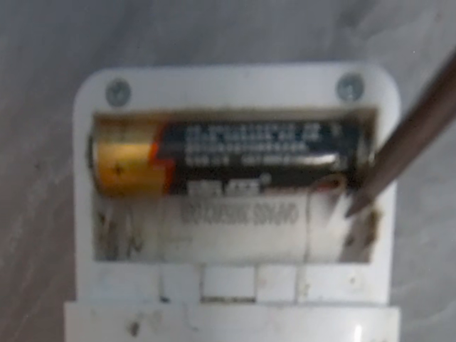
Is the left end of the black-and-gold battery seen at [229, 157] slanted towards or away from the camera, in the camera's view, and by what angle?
Away by 5 degrees
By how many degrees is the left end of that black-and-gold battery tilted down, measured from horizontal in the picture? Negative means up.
1
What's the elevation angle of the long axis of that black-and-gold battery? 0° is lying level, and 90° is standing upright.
18 degrees
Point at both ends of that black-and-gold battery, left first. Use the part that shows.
[90, 159] and [369, 155]
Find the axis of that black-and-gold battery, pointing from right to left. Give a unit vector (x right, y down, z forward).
[-1.00, 0.01, 0.08]
